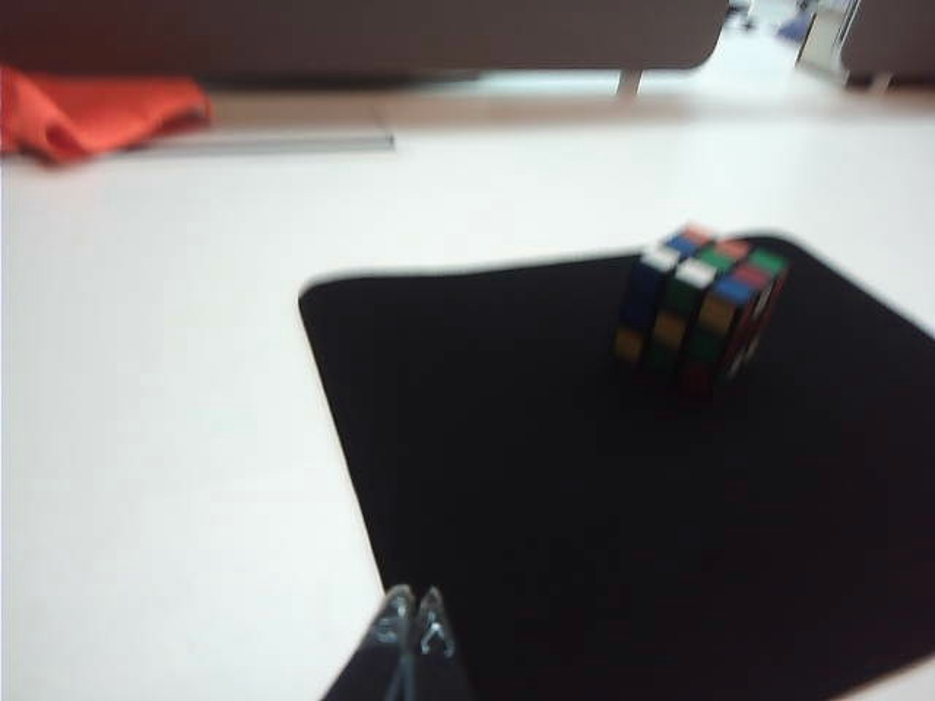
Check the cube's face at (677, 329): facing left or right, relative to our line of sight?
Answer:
left
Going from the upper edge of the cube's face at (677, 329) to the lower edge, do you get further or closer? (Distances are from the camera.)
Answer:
further
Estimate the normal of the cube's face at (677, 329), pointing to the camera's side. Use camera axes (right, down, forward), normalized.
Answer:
[-0.65, 0.42, -0.64]
